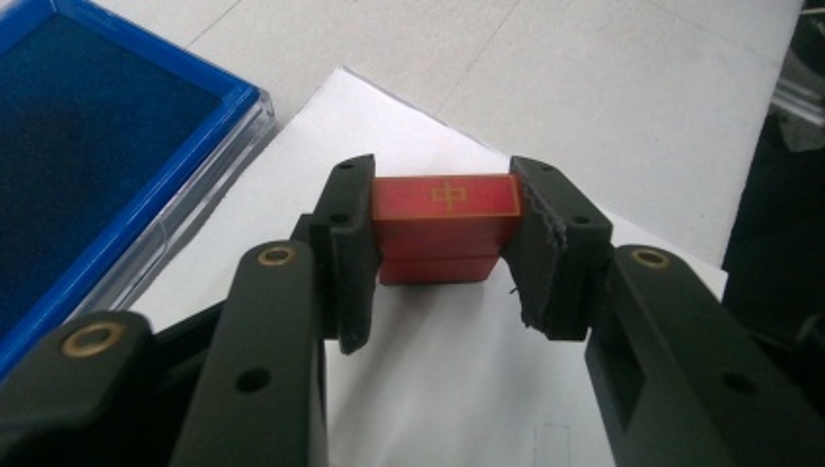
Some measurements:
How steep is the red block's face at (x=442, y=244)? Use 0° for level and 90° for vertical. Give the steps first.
Normal (right, down, forward): (0.09, 0.79, -0.61)
Up: (0.09, -0.38, -0.92)
Result: 74 degrees
